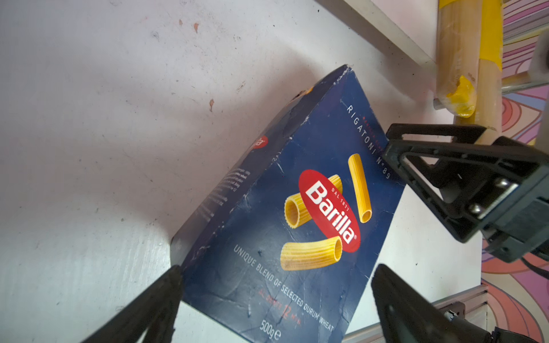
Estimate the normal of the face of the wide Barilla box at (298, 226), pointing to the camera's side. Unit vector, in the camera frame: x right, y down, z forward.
[0.51, 0.00, -0.86]
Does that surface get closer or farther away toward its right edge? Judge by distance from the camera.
Farther away
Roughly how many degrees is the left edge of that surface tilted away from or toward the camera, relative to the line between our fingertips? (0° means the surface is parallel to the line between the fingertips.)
31° toward the camera
